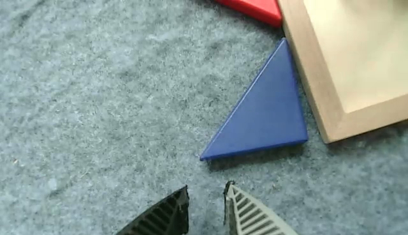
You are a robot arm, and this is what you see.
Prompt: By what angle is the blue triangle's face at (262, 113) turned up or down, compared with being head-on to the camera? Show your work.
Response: Normal (right, down, forward): x=-0.14, y=-0.22, z=-0.97
Result: 13° up

